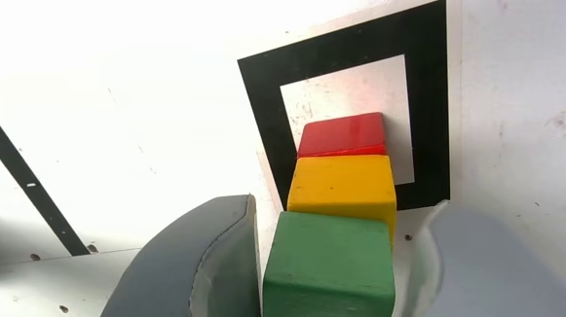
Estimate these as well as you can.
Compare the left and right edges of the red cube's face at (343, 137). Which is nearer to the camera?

the right edge

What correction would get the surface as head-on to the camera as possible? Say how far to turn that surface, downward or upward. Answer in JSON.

{"turn": "down", "degrees": 65}

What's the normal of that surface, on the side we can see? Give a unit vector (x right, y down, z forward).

(-0.20, -0.87, -0.44)

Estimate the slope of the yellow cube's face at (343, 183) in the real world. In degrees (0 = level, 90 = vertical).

89 degrees

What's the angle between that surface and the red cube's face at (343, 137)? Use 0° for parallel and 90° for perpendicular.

4 degrees

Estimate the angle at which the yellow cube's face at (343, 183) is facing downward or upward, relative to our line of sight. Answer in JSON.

{"direction": "up", "degrees": 59}

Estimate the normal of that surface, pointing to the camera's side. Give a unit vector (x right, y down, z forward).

(-0.13, -0.89, -0.45)

